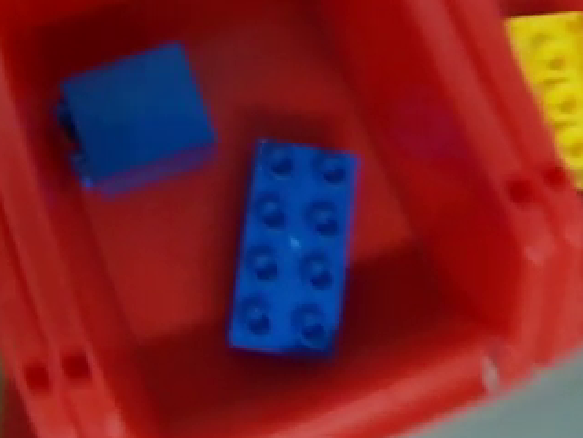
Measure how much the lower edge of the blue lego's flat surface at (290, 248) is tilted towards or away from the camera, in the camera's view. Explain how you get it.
Normal (right, down, forward): [0.09, -0.13, -0.99]
Result: Towards by 5 deg
